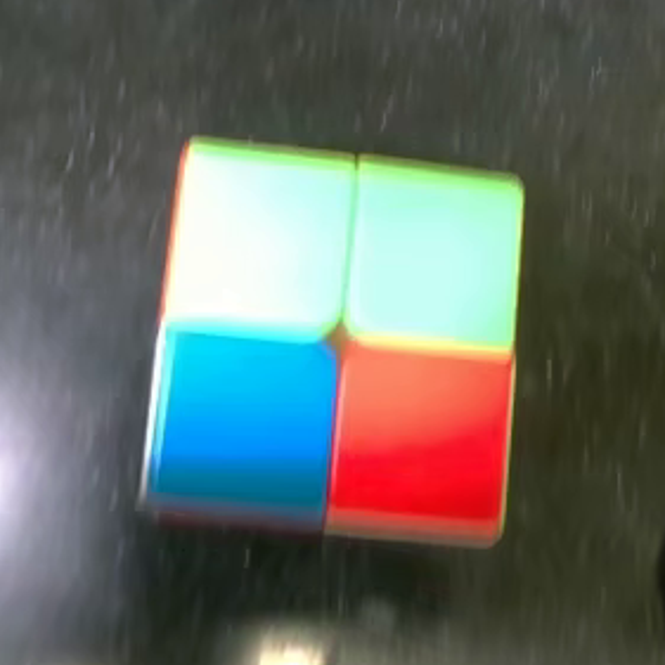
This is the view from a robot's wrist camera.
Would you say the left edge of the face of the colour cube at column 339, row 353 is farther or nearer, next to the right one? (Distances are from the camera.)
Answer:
nearer
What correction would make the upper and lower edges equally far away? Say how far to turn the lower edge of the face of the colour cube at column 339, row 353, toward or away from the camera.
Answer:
turn it away from the camera by 3°
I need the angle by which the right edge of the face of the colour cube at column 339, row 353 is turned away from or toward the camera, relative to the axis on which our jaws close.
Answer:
away by 5°
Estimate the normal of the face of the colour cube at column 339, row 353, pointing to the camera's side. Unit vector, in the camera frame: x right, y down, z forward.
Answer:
x=0.14, y=-0.07, z=-0.99
